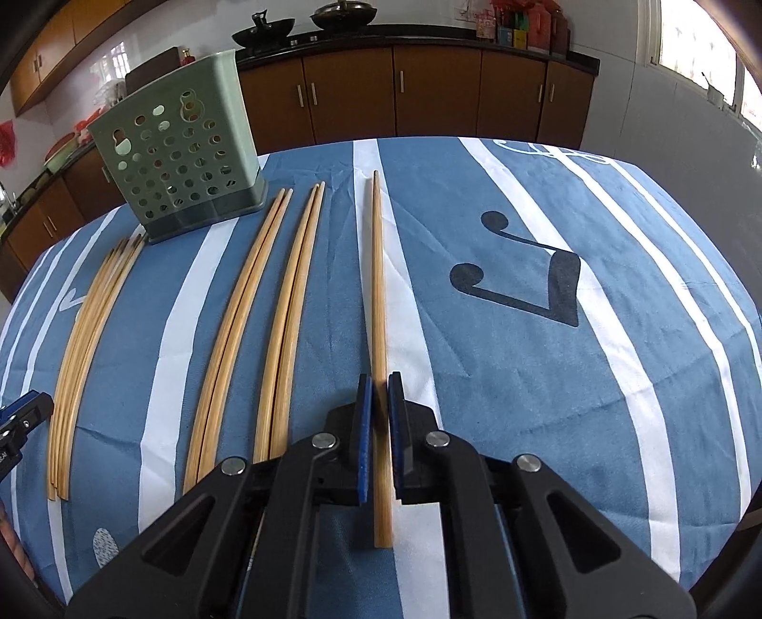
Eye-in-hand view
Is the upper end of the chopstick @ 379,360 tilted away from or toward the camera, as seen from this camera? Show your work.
Ends: upper 376,170; lower 383,547
Axis, lower to upper (right, down, forward): (-0.02, -0.79, 0.61)
Result: Away
